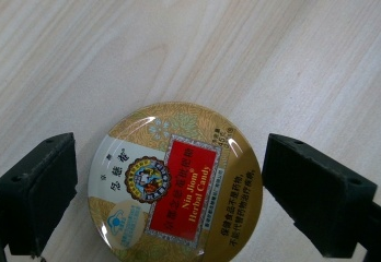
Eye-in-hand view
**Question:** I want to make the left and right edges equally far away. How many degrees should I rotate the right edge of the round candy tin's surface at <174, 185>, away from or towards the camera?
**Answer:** turn it 7 deg towards the camera

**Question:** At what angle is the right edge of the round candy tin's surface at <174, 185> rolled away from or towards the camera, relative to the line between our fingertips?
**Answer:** 1 deg away

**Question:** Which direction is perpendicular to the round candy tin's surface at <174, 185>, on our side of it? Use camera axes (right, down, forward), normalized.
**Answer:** (0.18, -0.10, -0.98)

